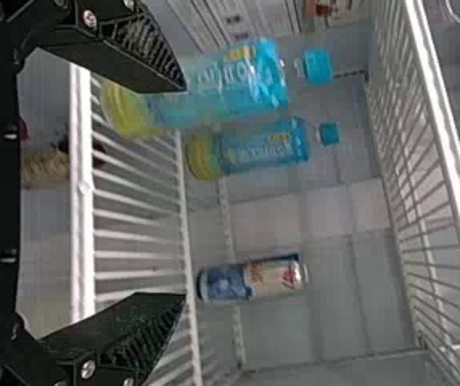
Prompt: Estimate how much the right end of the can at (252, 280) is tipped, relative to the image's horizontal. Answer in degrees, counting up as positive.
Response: 10

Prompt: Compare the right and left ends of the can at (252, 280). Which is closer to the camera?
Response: right

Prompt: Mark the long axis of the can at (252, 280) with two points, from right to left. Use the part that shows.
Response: (304, 271) and (197, 291)

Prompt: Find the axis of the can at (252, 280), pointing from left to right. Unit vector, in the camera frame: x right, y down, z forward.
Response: (0.94, -0.20, -0.29)

